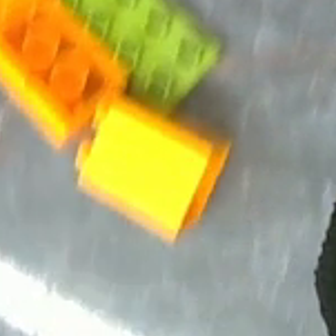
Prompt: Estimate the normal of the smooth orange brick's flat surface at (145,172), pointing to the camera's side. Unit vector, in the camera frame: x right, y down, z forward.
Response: x=-0.26, y=0.13, z=-0.96

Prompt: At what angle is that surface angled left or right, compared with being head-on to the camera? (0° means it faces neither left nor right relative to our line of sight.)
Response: Left by 17°.

